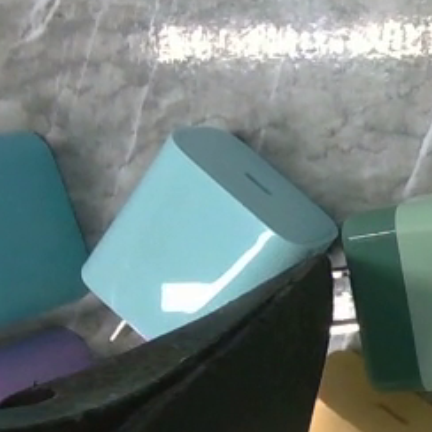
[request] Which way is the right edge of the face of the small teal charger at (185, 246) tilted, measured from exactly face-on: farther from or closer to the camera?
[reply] Closer.
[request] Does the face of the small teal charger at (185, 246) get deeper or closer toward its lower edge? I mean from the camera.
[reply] Deeper.
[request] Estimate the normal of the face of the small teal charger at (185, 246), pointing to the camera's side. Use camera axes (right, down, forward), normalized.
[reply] (-0.52, 0.16, -0.84)
